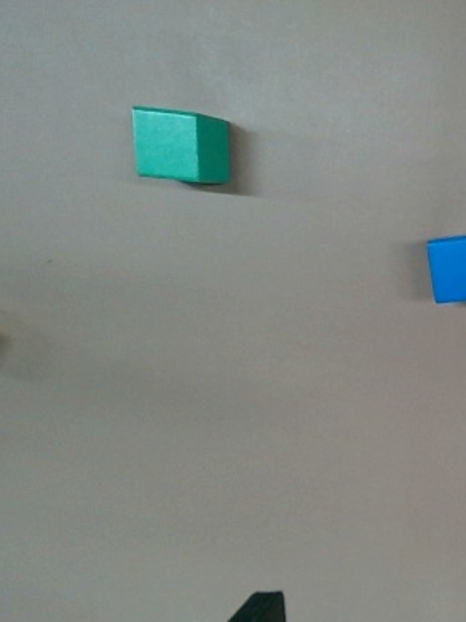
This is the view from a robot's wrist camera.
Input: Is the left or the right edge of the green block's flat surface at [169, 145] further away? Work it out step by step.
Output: Normal (right, down, forward): [-0.41, 0.24, -0.88]
Result: left
